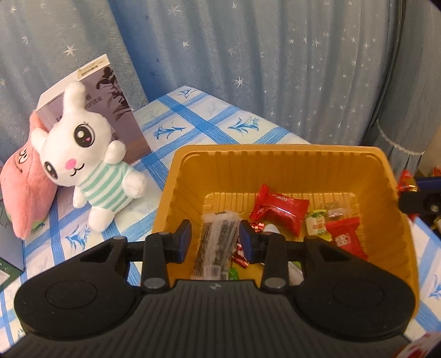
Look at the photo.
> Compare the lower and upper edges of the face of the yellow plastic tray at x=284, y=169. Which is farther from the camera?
lower
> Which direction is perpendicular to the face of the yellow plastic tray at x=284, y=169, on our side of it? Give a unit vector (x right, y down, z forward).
[-0.13, 0.62, -0.77]
